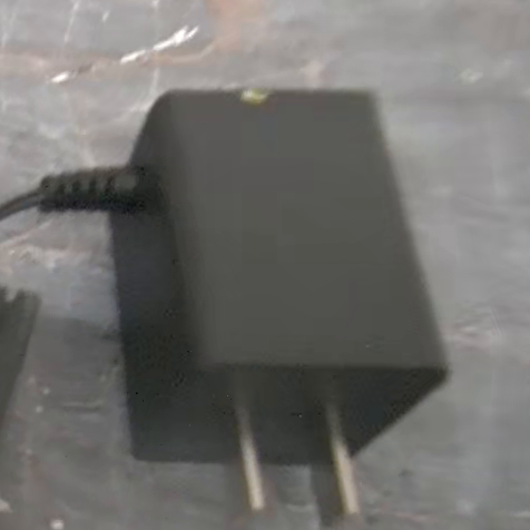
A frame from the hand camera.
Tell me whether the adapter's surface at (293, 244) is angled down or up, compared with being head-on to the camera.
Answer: up
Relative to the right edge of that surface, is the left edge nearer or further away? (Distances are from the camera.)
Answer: nearer
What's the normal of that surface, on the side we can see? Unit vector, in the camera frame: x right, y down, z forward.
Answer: (0.39, -0.61, -0.68)
